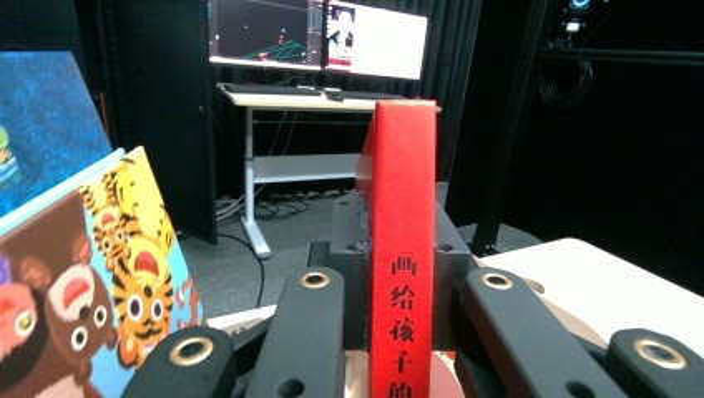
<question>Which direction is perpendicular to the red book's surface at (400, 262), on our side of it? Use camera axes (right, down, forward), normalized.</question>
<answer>(0.06, 0.05, -1.00)</answer>
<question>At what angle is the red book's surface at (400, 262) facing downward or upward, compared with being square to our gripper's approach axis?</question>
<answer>14° up.</answer>
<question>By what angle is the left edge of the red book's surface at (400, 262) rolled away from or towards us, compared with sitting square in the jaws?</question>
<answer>3° towards.</answer>
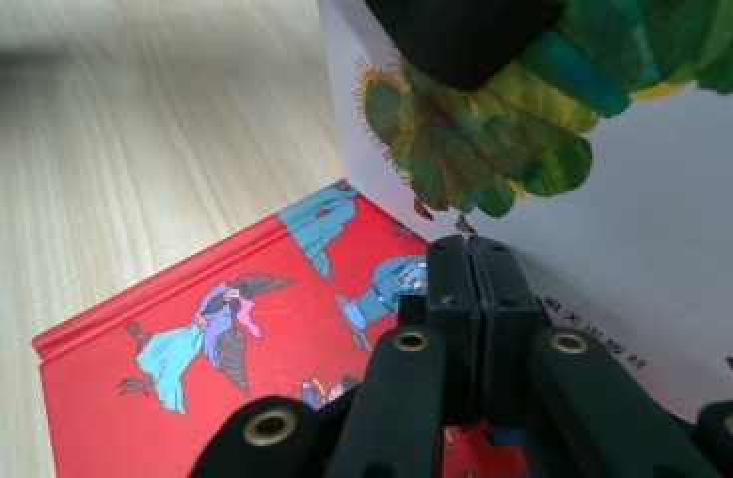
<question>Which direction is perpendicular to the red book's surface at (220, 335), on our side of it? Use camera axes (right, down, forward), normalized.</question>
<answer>(-0.15, -0.54, -0.83)</answer>
